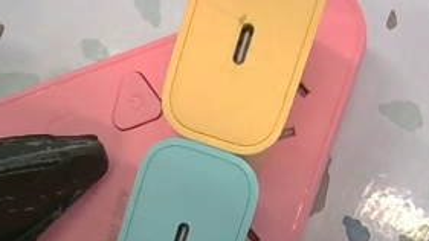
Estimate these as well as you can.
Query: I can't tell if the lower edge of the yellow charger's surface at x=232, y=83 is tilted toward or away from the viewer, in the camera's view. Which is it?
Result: Toward the viewer.
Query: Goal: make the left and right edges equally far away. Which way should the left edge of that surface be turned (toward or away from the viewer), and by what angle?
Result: Turn it toward the viewer by 1 degree.
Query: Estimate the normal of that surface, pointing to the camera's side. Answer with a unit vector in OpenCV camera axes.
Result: x=-0.04, y=-0.18, z=-0.98
